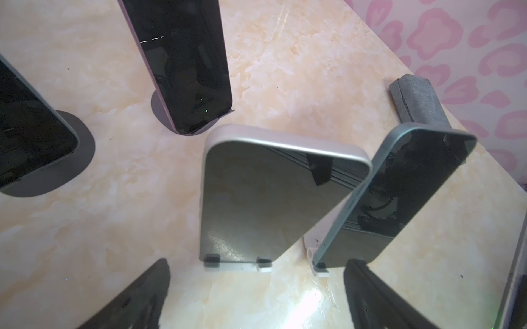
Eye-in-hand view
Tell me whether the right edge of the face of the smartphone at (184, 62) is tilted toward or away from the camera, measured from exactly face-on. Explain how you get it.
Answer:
Normal (right, down, forward): (0.70, 0.52, -0.48)
Result: Away.
